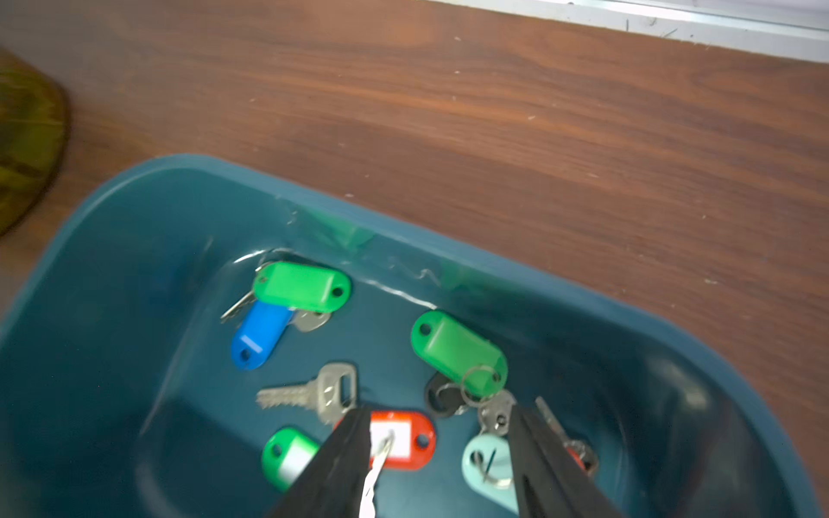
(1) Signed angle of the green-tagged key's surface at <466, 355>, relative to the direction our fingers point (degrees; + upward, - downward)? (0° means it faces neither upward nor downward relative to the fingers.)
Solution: 44
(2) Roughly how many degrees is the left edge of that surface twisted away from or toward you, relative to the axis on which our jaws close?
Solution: away from me by 5 degrees
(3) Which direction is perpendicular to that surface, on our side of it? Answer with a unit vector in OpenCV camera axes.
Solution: (-0.12, -0.30, -0.95)
